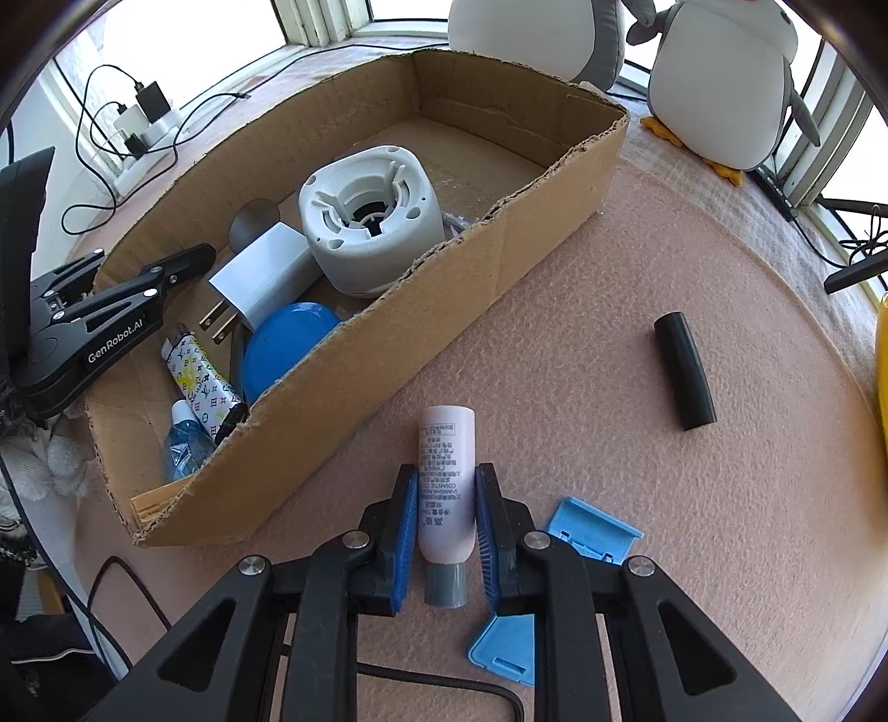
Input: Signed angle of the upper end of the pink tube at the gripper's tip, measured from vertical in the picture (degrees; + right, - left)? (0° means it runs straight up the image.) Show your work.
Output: Ends: upper (449, 405); lower (445, 608)
Result: 1
